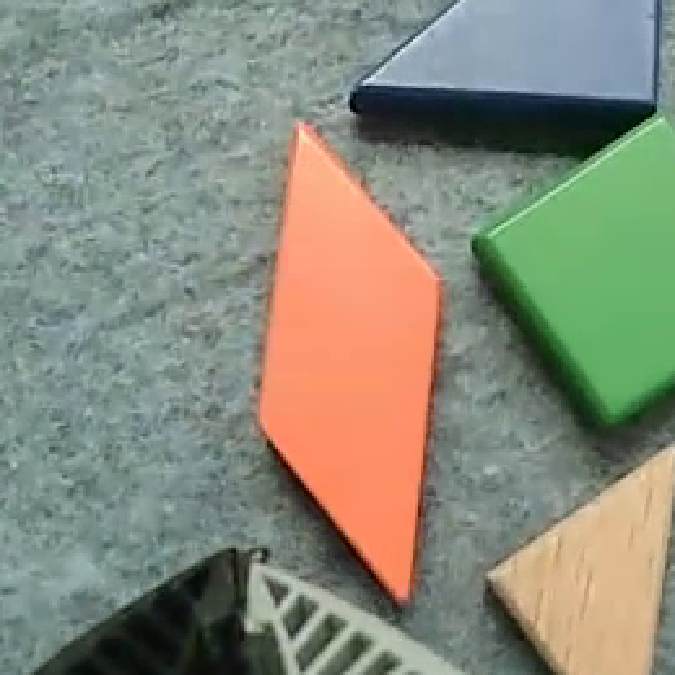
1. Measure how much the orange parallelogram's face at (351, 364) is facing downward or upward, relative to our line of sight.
Upward by 11 degrees.
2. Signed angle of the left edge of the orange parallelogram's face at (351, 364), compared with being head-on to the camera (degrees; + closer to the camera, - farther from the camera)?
-3
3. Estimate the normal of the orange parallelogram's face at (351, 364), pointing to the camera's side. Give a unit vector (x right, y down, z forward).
x=-0.06, y=-0.21, z=-0.98
